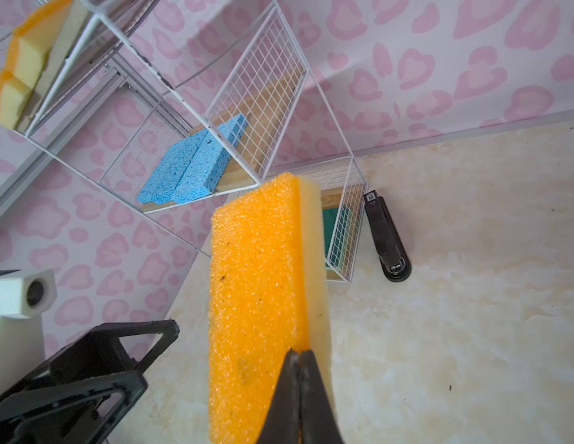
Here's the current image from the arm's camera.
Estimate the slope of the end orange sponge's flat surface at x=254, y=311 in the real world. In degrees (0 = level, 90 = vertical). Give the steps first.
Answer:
Normal (right, down, forward): [-0.70, -0.16, -0.69]
Up: [-0.57, -0.52, -0.64]
Result: 23 deg
